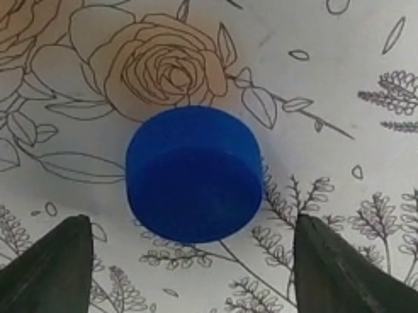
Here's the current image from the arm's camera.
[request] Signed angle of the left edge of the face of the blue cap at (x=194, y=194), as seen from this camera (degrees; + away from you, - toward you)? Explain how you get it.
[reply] Normal (right, down, forward): (0.07, 0.55, -0.83)
Result: -4
